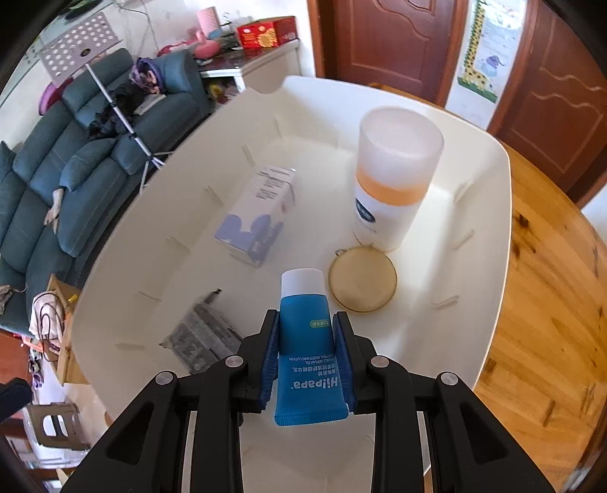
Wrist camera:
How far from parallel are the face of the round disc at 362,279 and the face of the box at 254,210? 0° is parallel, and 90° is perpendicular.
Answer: 3 degrees
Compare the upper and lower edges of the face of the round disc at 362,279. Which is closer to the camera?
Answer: the lower edge
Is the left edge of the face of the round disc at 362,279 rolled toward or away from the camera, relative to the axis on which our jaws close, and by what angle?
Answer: 7 degrees away from the camera
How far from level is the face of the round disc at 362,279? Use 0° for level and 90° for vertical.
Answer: 1 degree
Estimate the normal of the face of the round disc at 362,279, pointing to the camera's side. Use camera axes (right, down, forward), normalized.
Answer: (-0.13, -0.43, -0.89)
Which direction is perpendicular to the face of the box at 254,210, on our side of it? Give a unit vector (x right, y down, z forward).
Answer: (-0.09, -0.40, -0.91)
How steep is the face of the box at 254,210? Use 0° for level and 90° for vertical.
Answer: 2 degrees
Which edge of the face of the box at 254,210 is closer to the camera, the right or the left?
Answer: the right edge
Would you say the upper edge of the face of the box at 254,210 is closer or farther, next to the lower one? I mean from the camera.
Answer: farther
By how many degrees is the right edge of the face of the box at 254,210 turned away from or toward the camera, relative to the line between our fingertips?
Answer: 4 degrees toward the camera
